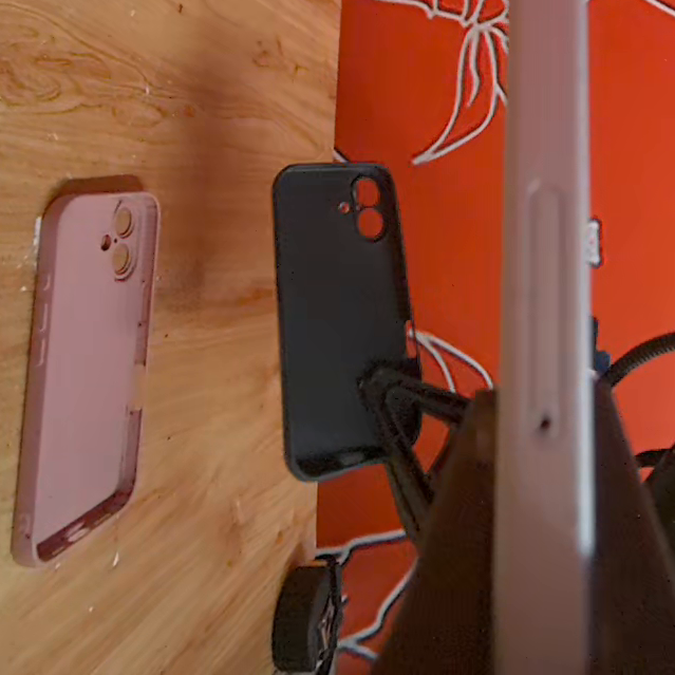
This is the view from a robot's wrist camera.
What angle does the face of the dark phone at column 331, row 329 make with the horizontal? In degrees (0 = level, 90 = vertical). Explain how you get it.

Normal (right, down, forward): [0.47, -0.01, -0.89]
Up: [0.94, 0.04, -0.33]
Result: 43°.

